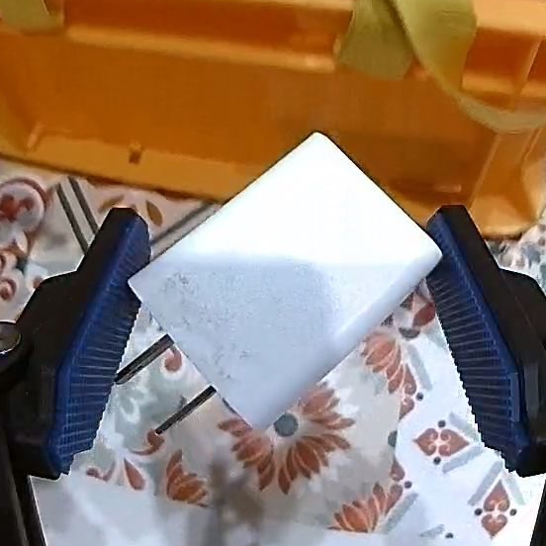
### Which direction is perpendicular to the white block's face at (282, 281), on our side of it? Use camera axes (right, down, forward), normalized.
x=-0.02, y=-0.13, z=-0.99

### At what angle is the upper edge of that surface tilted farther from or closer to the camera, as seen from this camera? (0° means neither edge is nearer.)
farther by 7°

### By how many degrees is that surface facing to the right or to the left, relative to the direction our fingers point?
0°

